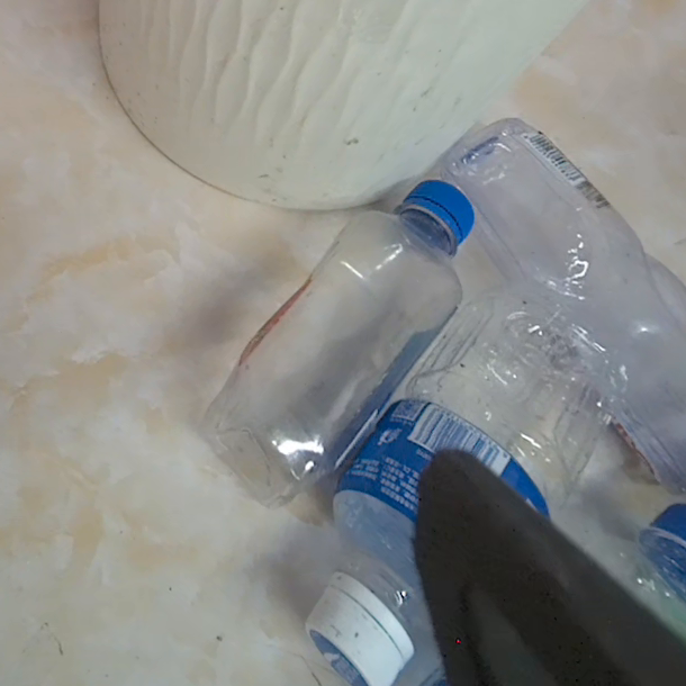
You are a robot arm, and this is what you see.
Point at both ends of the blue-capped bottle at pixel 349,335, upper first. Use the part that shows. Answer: 459,191 and 240,480
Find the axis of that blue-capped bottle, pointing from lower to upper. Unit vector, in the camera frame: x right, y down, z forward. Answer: x=0.55, y=-0.67, z=0.50
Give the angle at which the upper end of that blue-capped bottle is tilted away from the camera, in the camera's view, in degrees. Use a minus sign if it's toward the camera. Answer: 32
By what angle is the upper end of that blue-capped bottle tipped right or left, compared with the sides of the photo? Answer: 37° right
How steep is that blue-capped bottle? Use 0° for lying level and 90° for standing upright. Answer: 3°
